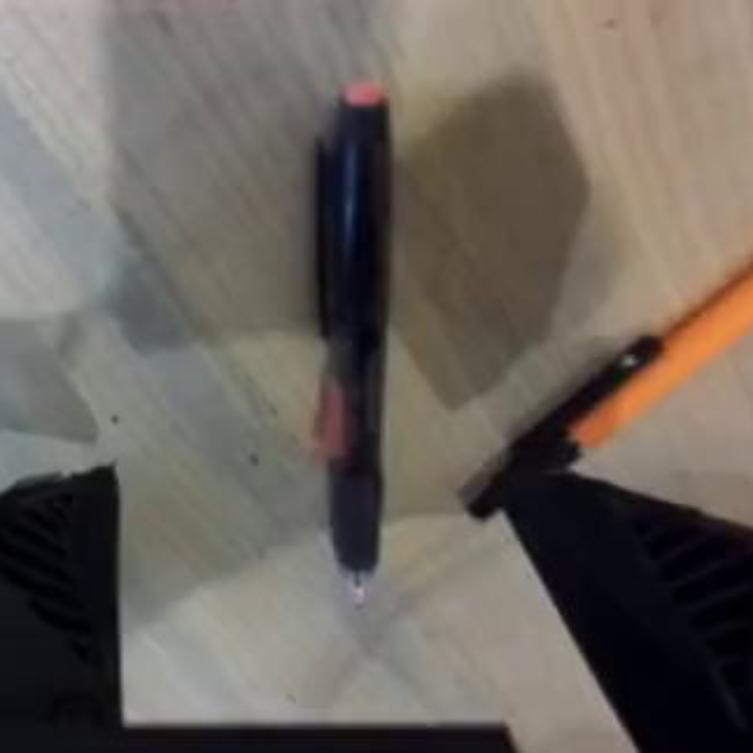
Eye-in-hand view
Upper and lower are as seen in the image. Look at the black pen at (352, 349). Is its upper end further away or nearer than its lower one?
nearer
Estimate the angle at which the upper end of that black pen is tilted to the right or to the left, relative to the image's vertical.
0°
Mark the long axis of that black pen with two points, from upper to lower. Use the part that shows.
(353, 83) and (352, 602)
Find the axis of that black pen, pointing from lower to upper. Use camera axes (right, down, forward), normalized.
(0.01, -0.83, -0.56)
